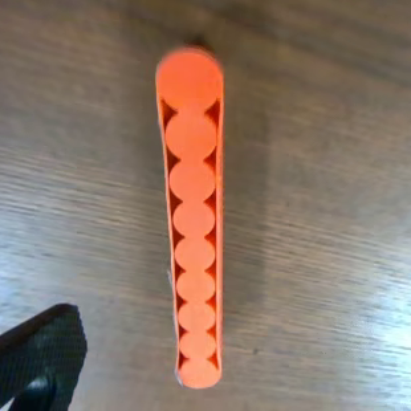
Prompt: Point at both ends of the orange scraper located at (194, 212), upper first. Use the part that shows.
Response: (189, 47) and (201, 388)

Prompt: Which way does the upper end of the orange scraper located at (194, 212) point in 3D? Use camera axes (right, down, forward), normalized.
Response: x=-0.03, y=-0.91, z=-0.41

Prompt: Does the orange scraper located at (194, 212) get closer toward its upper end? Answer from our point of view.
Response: yes

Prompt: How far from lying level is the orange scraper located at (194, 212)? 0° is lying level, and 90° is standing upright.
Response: 0 degrees

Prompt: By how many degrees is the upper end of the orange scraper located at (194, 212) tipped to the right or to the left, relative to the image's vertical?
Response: left by 2 degrees

